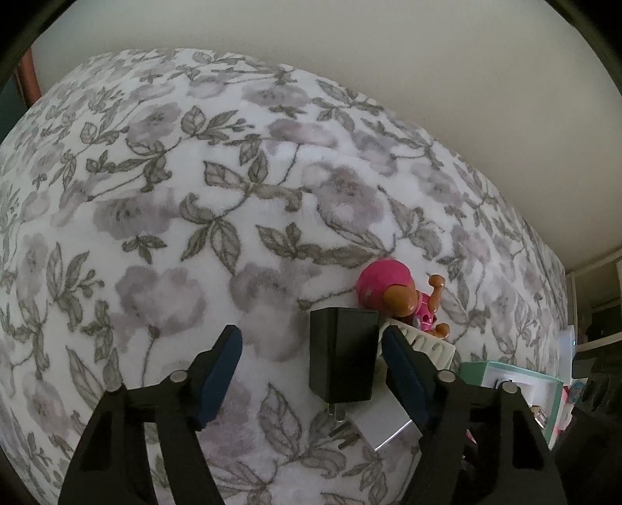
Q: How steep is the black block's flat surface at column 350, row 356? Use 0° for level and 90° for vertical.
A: 6 deg.
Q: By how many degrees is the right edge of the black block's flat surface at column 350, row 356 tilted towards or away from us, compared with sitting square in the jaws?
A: 12 deg away.
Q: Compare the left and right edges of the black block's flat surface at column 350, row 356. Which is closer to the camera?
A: Left.
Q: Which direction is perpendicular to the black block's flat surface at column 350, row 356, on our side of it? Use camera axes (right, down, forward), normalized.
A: x=0.23, y=-0.25, z=-0.94
